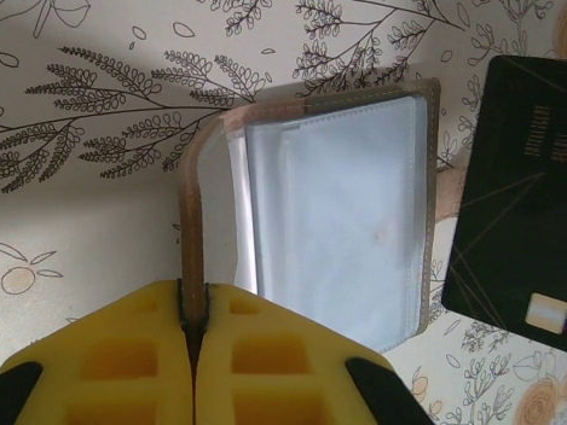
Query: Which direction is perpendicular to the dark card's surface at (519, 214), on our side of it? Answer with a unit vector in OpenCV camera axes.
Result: [-0.48, 0.32, -0.81]
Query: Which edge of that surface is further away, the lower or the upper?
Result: the lower edge
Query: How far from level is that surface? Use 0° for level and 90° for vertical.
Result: 65°
